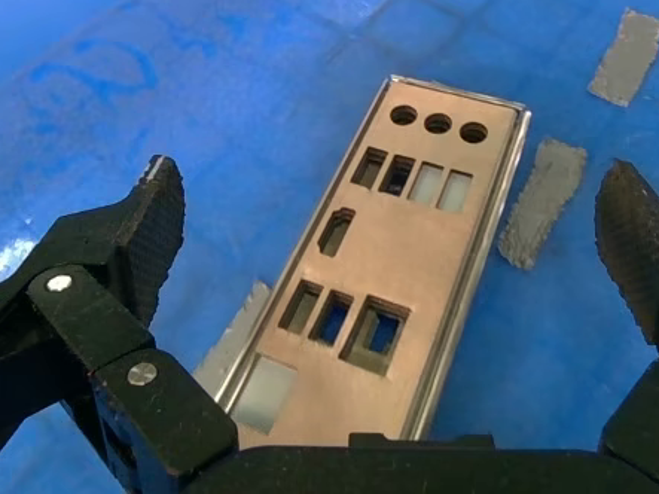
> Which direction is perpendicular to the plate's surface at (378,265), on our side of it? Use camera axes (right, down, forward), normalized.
[-0.16, -0.48, -0.86]
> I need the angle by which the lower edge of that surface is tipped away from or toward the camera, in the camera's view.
Toward by 27°
